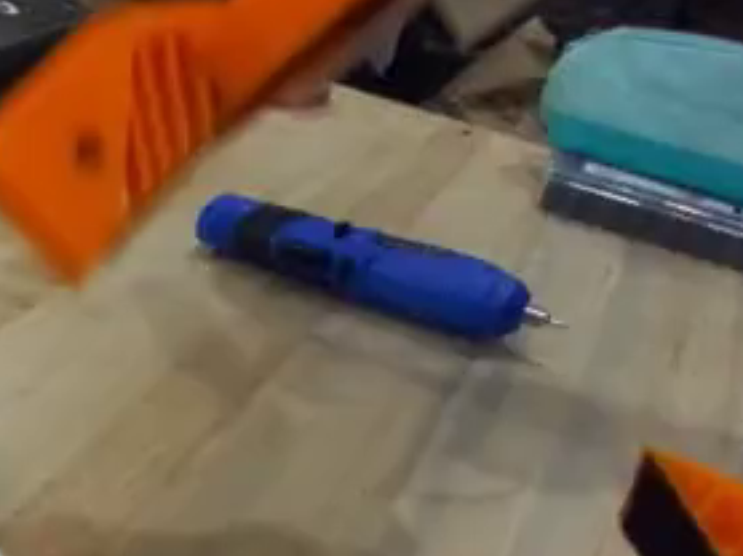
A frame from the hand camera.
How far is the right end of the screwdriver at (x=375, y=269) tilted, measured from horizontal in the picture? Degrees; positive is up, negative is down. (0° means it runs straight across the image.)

-17

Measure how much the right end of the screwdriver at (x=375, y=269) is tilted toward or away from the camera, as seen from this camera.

toward the camera by 9°

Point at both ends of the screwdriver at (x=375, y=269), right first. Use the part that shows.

(x=562, y=325) and (x=198, y=215)

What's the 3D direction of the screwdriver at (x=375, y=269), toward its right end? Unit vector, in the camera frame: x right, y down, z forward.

[0.94, 0.30, -0.15]

